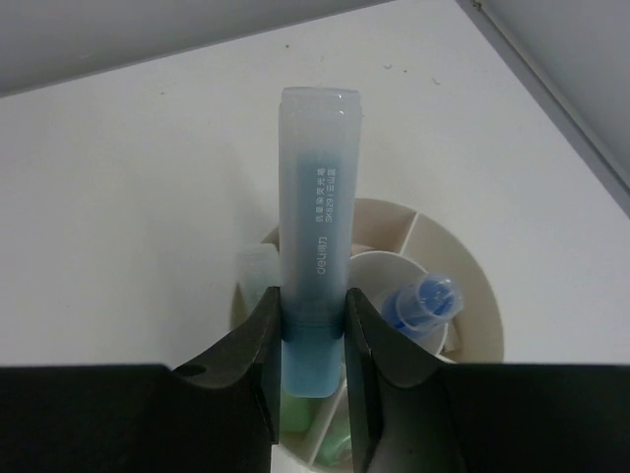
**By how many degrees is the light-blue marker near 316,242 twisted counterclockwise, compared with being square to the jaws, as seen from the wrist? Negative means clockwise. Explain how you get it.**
Ends: upper 320,88; lower 311,397
Axis, lower to upper (right, down, forward): x=0.03, y=-0.92, z=-0.38
Fingers: x=0.00, y=-0.75, z=0.67
Result: -2

